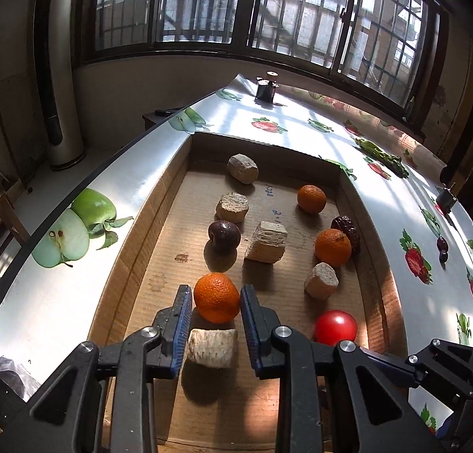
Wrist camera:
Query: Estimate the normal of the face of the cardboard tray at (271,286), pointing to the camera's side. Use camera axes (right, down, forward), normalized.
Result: x=0.18, y=-0.66, z=-0.73
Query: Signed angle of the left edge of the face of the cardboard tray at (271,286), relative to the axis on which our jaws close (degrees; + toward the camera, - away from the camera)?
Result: 5
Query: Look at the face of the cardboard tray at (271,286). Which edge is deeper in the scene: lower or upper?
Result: Upper
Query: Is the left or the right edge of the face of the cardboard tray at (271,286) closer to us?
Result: Left
